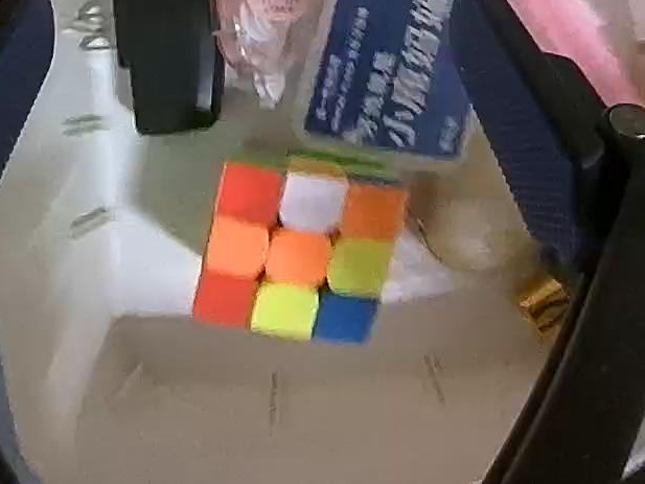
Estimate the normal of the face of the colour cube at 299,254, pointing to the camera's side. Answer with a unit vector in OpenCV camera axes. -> x=0.04, y=0.28, z=-0.96
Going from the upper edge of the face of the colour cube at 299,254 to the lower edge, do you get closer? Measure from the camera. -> no
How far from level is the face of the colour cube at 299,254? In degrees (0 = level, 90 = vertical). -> 0°
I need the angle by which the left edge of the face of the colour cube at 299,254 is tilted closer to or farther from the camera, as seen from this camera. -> 0°
